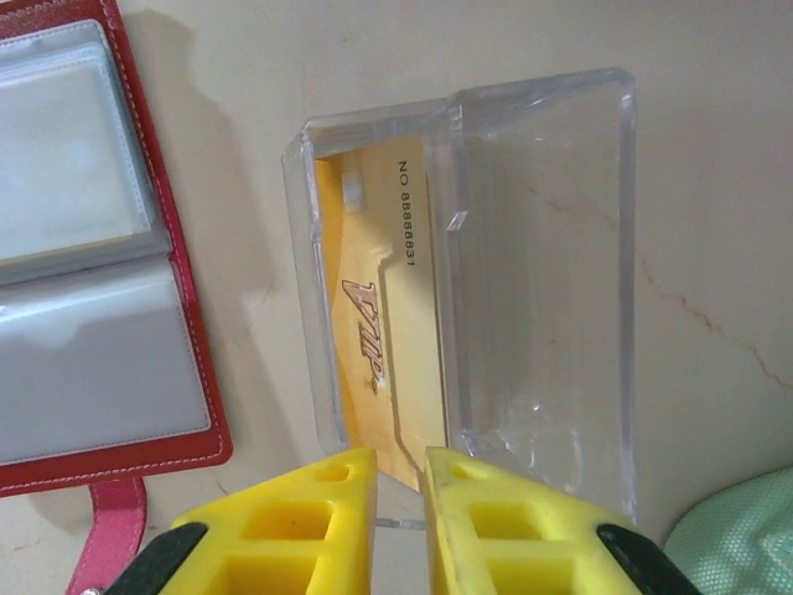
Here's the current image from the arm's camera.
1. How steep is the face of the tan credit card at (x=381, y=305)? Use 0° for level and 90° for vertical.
42°.
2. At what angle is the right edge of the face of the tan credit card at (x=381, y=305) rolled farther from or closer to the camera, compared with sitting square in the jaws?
Closer to the camera by 46°.
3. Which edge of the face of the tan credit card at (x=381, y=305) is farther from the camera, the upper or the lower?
The lower edge.
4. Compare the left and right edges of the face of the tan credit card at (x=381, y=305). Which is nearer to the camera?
The right edge.
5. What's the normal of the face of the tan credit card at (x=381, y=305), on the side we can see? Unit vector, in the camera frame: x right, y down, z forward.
(-0.72, 0.17, -0.67)
